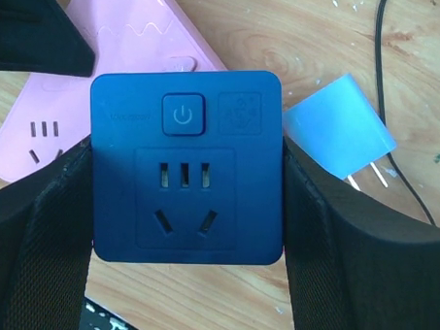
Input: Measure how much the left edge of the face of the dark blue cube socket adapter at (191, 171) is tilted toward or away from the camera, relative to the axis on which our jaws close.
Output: 3° away from the camera
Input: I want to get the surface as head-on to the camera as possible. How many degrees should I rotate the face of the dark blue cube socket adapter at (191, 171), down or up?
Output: turn it 8° up
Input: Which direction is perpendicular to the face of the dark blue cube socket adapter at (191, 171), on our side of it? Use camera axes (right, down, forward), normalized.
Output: [-0.04, 0.12, -0.99]
